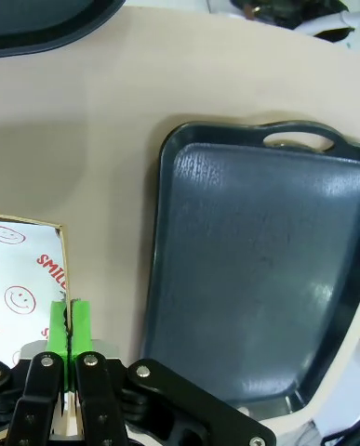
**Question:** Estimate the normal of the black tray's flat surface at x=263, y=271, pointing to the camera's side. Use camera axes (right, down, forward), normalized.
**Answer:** (0.26, 0.35, -0.90)

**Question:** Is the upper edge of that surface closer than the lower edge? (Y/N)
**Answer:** Y

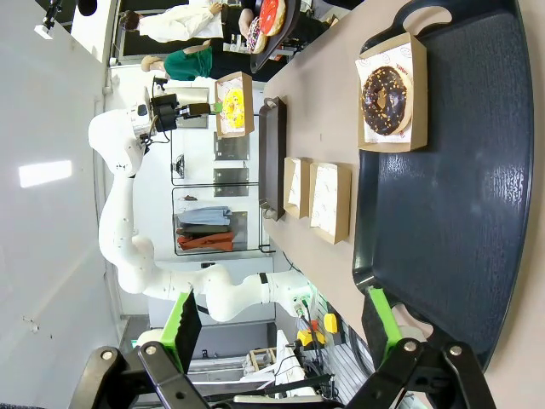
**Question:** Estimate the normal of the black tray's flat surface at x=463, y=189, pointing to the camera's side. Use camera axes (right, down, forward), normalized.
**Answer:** (-0.97, 0.03, -0.26)

